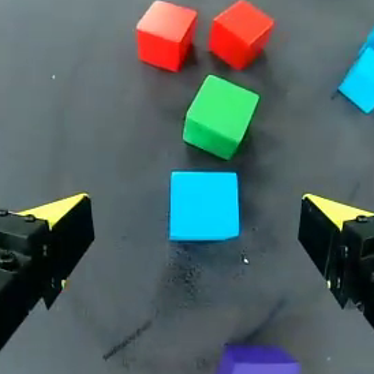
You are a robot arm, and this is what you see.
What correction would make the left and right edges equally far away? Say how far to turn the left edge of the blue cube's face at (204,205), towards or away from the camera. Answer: turn it away from the camera by 5°
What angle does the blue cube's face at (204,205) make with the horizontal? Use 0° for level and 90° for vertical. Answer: 1°
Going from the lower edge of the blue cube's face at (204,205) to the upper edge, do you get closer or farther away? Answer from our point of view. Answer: farther away
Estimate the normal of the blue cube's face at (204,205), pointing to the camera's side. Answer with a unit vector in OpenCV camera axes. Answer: x=0.04, y=-0.21, z=-0.98
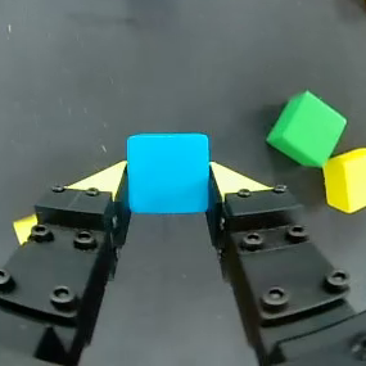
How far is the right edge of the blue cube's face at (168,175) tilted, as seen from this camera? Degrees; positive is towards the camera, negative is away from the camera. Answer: 3
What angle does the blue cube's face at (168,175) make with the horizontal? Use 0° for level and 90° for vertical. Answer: 3°
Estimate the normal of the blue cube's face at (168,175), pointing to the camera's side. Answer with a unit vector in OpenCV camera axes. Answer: x=0.00, y=0.13, z=-0.99
